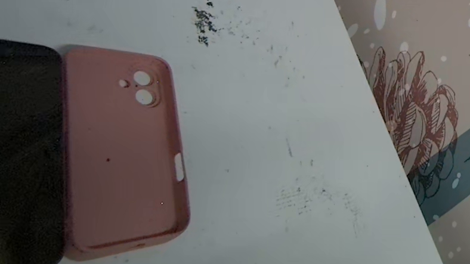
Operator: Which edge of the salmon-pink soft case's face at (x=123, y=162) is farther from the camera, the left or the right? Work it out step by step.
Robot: Normal (right, down, forward): [0.65, -0.45, -0.61]
Result: the right edge
